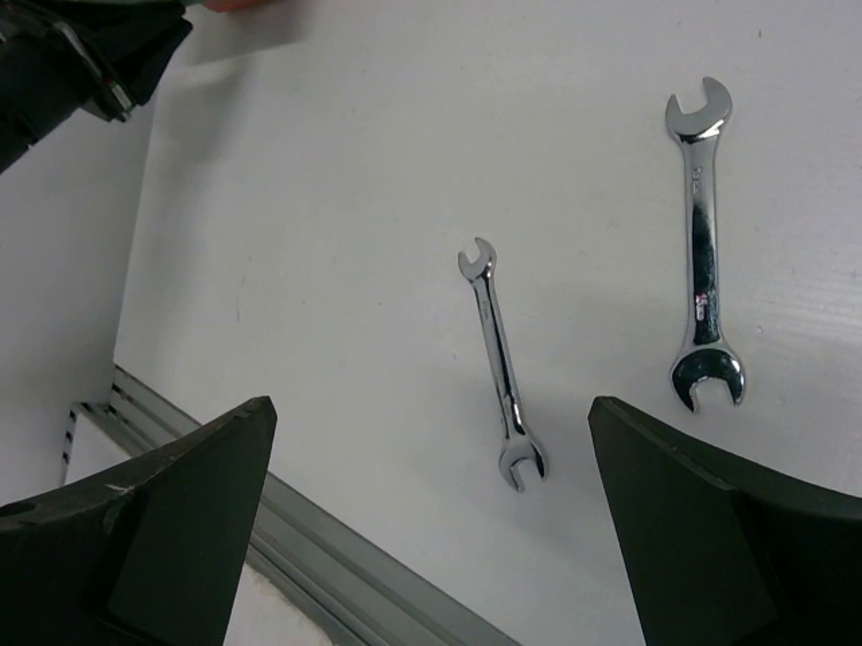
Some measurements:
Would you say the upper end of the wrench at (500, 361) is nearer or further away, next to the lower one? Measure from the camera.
Further away.

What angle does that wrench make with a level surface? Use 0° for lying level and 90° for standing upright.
0 degrees.

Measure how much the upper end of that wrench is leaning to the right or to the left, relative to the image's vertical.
To the left by 13 degrees.

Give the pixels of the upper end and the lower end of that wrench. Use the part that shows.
(471, 238) and (529, 489)

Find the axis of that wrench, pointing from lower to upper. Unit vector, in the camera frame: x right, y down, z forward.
x=-0.19, y=-0.95, z=0.26

